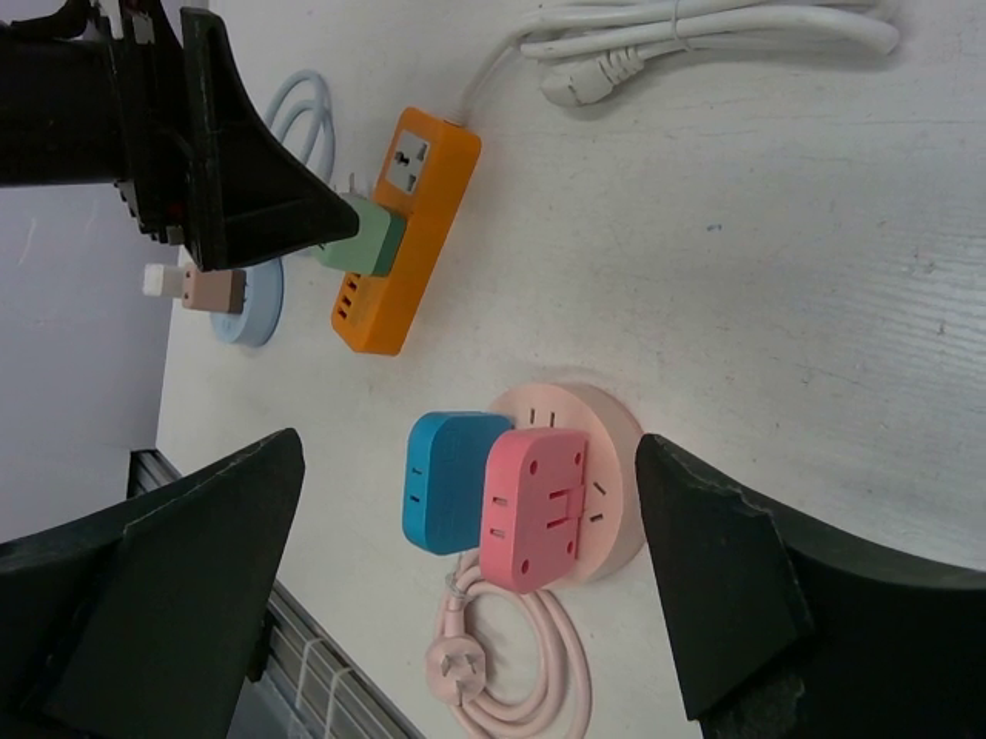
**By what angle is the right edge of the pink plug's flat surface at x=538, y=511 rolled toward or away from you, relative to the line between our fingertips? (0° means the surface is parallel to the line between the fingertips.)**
away by 52°

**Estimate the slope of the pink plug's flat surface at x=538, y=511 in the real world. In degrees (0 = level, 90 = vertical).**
84°

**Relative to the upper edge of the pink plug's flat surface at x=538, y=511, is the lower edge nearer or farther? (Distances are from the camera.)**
farther

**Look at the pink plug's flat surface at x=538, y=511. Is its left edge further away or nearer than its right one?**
nearer

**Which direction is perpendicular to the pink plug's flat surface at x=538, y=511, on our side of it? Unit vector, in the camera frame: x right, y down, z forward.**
x=0.79, y=0.08, z=-0.61

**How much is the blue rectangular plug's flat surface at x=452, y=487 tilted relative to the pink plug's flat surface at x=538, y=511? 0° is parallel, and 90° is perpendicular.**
10°

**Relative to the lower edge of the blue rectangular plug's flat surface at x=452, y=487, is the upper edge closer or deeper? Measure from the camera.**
closer

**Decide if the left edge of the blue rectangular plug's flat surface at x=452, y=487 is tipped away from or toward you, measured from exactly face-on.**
toward

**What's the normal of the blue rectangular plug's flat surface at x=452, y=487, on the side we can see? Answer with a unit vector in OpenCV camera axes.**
x=0.66, y=0.07, z=-0.75

